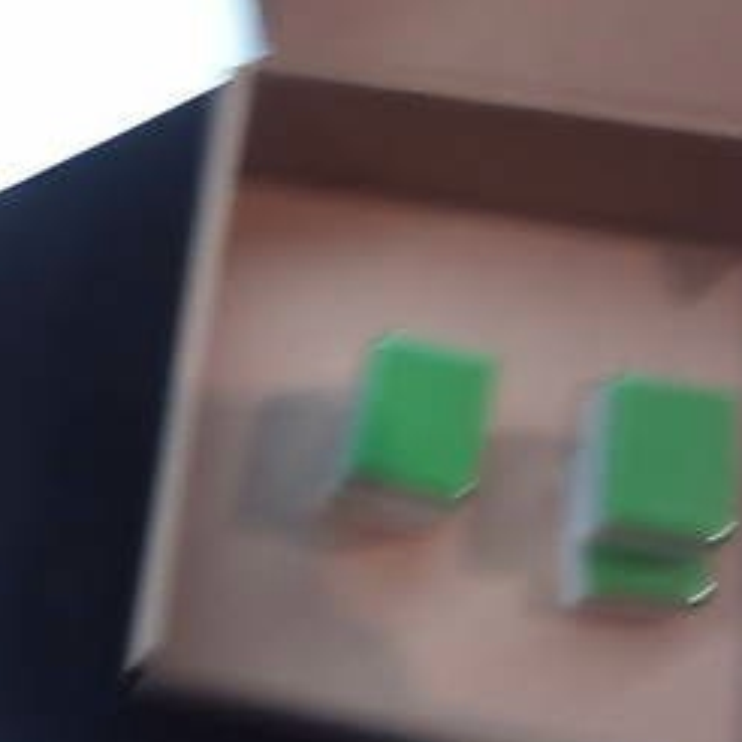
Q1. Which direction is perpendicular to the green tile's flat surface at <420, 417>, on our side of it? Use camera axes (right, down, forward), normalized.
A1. [0.22, -0.36, -0.91]

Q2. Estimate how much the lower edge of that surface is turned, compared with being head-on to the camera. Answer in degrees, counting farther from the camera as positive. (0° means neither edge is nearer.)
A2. -20

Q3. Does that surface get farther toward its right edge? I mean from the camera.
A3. Yes

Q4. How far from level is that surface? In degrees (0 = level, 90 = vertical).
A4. 1°

